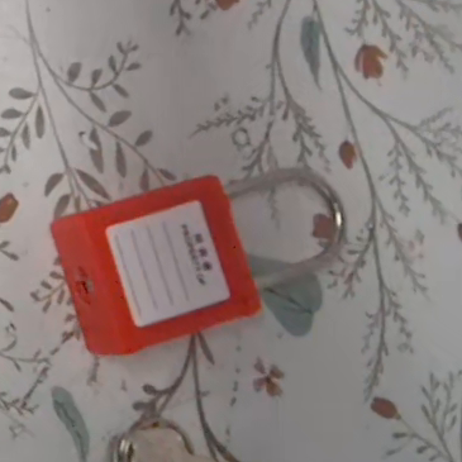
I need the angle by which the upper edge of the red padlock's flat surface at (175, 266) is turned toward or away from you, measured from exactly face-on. 4° away from me
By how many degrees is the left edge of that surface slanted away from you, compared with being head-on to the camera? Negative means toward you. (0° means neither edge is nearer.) -32
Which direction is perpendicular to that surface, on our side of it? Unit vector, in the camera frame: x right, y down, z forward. (0.57, -0.09, -0.82)
